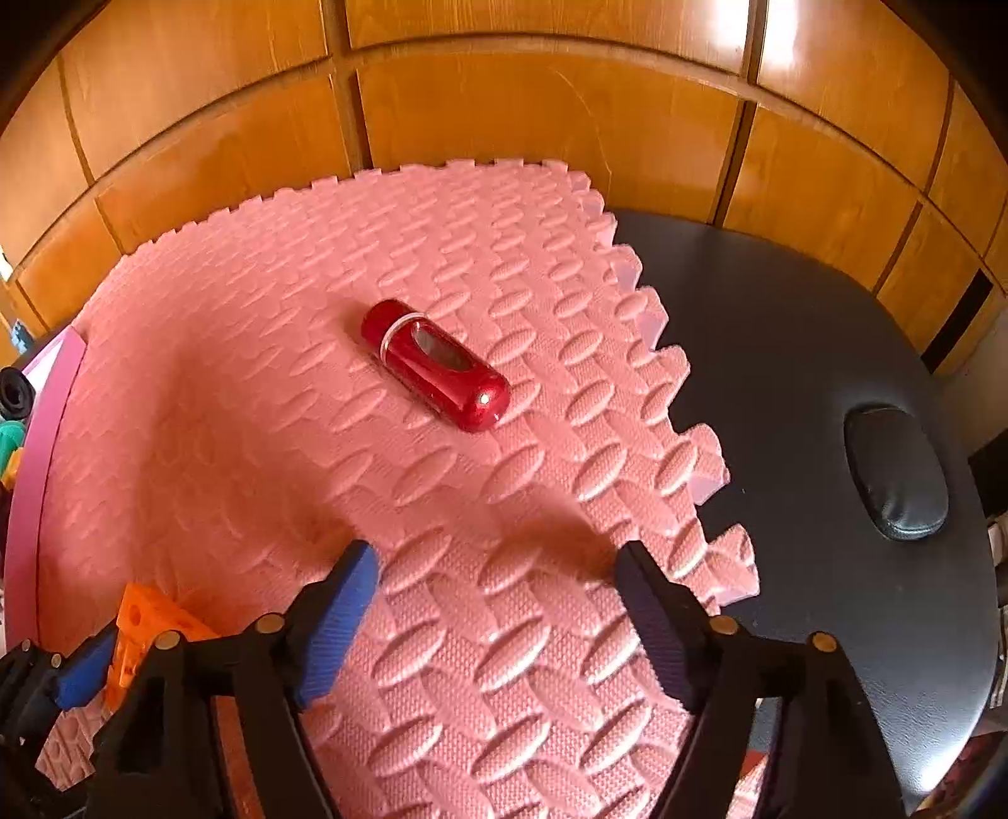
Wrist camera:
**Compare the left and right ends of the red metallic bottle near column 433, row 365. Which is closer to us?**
the right end

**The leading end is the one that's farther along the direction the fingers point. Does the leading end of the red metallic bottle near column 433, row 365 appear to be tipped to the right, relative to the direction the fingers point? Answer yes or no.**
no

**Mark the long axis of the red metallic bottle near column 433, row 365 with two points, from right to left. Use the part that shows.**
column 497, row 421 and column 369, row 310

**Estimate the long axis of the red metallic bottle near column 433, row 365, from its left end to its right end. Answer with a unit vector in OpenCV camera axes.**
x=0.72, y=0.62, z=-0.30

